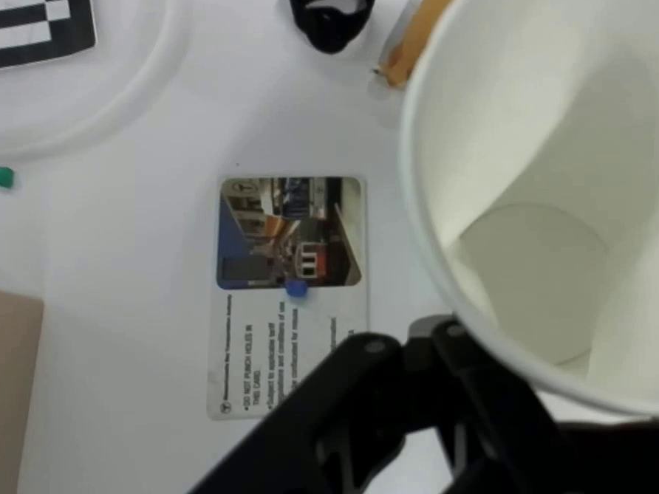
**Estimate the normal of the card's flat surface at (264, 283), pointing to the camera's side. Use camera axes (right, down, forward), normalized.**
x=-0.10, y=-0.19, z=-0.98

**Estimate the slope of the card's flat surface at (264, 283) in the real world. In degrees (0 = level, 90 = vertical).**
1°.

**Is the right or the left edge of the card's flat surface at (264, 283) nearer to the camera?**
Right.

